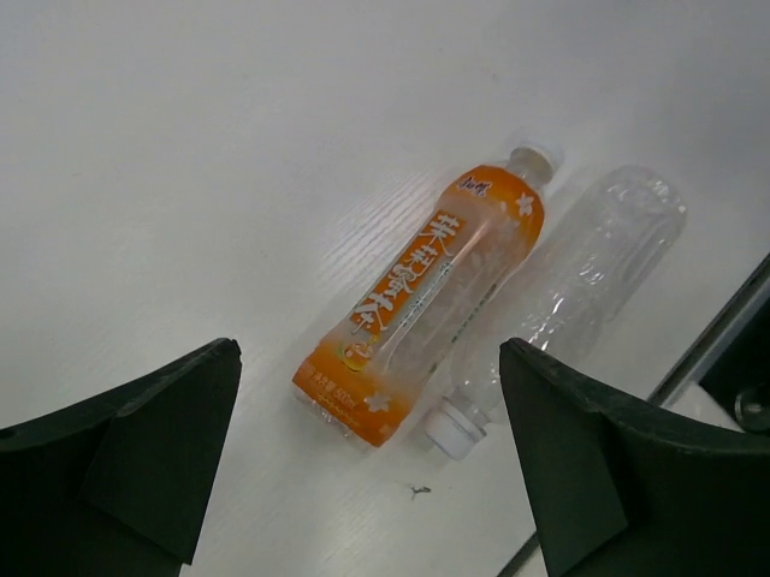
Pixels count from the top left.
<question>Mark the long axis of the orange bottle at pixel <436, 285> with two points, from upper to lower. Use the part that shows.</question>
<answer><543, 145> and <333, 419></answer>
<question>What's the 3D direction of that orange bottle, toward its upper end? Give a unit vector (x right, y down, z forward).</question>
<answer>(0.61, -0.77, 0.21)</answer>
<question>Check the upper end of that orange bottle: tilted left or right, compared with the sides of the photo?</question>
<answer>right</answer>
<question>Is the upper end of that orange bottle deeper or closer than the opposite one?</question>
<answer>deeper</answer>
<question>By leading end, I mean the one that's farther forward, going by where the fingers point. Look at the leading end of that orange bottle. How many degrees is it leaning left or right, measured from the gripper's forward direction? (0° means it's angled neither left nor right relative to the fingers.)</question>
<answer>40 degrees right</answer>
